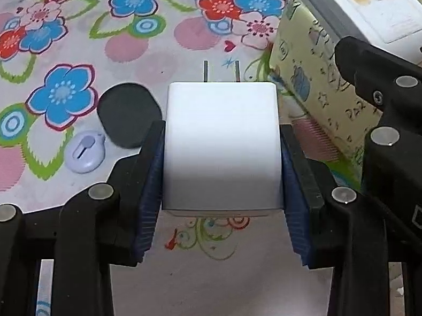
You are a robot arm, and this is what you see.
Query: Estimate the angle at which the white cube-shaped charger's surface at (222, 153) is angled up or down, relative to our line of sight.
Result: Up by 15°.
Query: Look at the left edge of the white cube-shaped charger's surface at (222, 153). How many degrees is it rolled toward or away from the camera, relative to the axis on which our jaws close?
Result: Away by 1°.
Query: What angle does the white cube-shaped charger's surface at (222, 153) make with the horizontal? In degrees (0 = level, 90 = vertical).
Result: 16°.
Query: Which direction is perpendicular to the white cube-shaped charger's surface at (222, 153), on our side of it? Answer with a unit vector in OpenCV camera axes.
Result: x=-0.02, y=-0.24, z=-0.97
